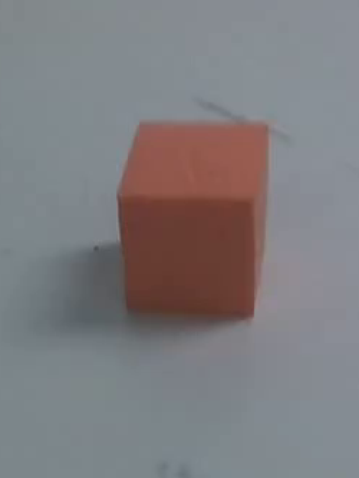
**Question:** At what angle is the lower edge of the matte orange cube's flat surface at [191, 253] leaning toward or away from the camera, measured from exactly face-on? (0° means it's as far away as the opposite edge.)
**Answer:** Away by 34°.

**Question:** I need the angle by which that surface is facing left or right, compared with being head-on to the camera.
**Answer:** Left by 9°.

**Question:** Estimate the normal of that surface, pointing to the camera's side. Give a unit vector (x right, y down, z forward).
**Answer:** [-0.14, 0.55, -0.82]

